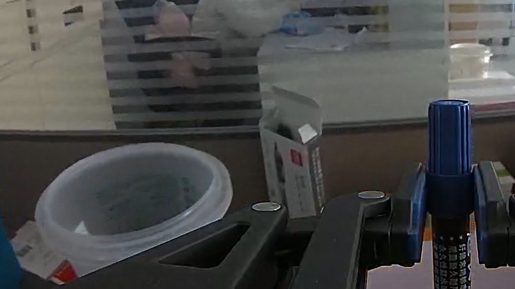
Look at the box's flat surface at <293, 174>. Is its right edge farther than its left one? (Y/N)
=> N
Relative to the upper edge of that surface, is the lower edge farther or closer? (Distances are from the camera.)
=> Farther.
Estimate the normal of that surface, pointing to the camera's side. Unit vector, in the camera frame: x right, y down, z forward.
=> [-0.76, 0.37, -0.53]
